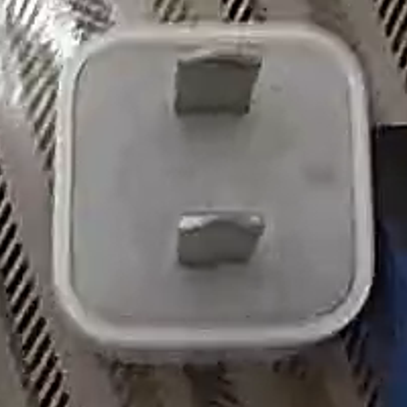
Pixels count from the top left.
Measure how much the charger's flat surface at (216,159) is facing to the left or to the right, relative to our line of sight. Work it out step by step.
Normal (right, down, forward): (0.13, -0.27, -0.95)
Result: 9 degrees right
